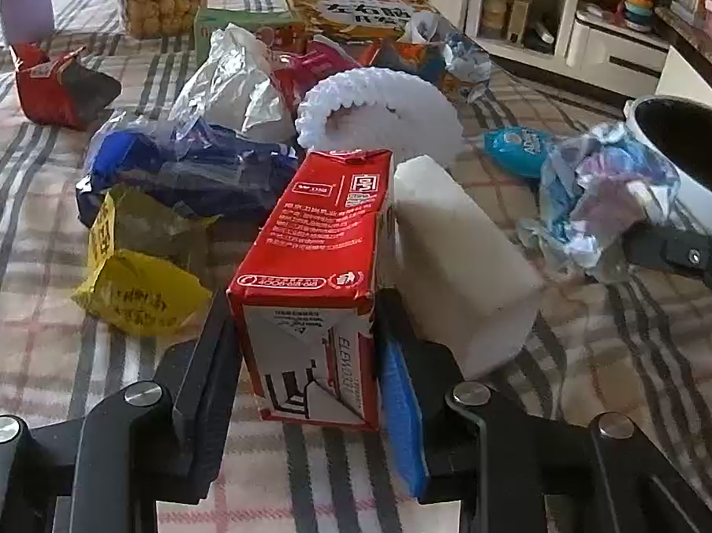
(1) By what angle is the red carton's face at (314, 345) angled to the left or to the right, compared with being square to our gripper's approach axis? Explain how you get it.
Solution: Normal (right, down, forward): x=-0.08, y=0.55, z=-0.83
Fingers: x=-0.10, y=-0.43, z=0.90
Result: 10° left
